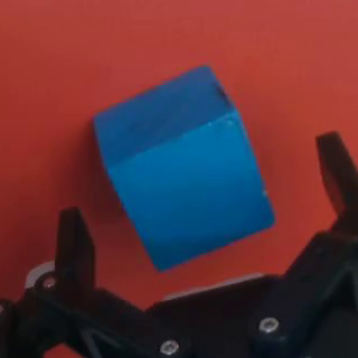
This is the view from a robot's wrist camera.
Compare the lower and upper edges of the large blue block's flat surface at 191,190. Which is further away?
lower
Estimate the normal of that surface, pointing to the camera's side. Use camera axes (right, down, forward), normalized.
[0.12, 0.49, -0.87]
